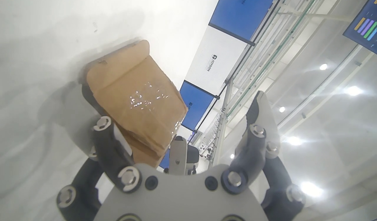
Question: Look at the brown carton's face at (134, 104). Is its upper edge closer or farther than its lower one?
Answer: farther

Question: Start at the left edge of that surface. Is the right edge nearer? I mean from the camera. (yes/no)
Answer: no

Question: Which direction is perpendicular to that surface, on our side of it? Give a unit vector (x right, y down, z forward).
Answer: x=0.79, y=-0.12, z=-0.61

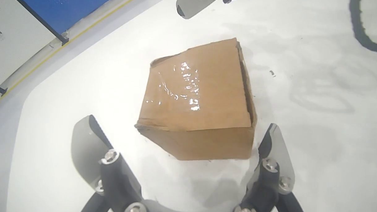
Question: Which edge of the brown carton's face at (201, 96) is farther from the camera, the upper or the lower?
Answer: upper

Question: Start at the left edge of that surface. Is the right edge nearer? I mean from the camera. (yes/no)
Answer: yes

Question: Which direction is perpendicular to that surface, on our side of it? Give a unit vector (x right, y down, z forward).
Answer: x=-0.29, y=-0.48, z=-0.83

